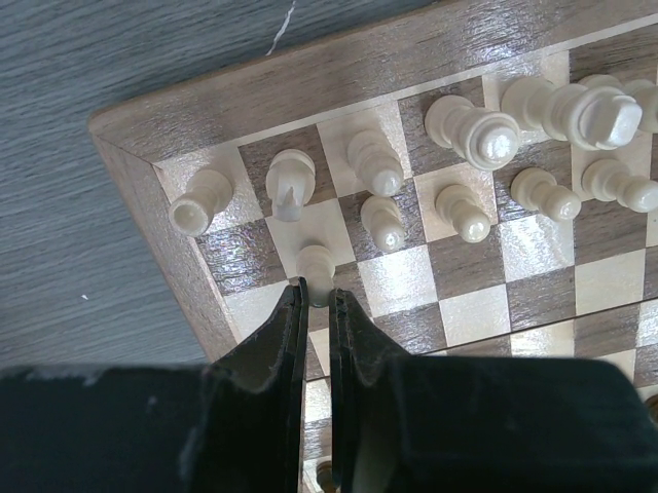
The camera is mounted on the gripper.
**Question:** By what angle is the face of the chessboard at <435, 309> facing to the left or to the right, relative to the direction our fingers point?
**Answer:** Right by 1 degree.

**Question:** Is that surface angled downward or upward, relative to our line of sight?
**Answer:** Down.

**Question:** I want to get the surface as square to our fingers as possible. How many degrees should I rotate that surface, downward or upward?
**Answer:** Turn it down by 25 degrees.

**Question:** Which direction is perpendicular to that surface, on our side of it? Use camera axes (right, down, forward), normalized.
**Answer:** [0.02, 0.43, -0.90]

